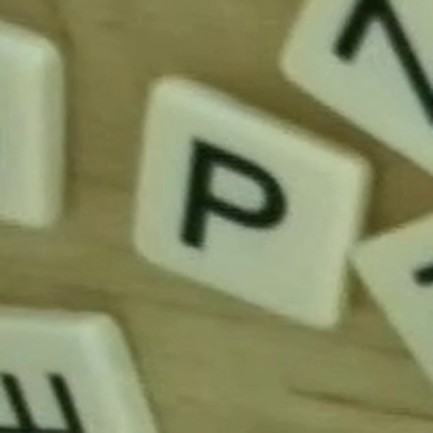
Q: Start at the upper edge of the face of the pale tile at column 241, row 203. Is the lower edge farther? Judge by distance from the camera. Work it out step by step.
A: Normal (right, down, forward): (-0.52, 0.33, -0.79)
Result: yes
